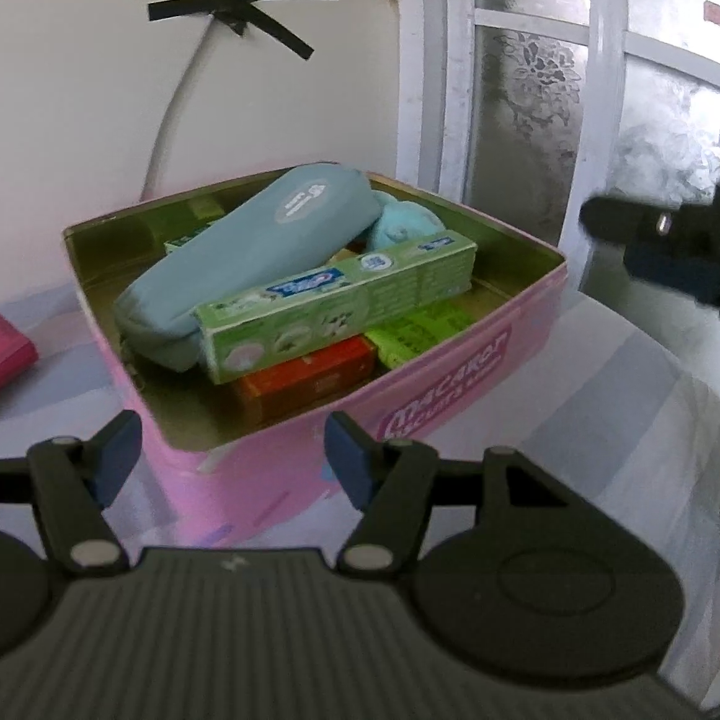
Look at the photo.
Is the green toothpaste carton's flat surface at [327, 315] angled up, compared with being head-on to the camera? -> No.
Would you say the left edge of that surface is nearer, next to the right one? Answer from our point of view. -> Yes.
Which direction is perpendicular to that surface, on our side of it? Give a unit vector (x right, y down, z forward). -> x=0.56, y=0.53, z=-0.63
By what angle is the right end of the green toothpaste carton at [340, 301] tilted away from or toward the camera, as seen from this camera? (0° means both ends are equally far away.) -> Away by 30°.
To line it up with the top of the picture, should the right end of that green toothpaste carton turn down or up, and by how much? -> Turn it down by 21°.
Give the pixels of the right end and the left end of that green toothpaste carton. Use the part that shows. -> [477, 248] and [201, 353]
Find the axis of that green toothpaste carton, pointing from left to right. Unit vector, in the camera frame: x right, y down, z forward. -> x=0.82, y=-0.36, z=0.45
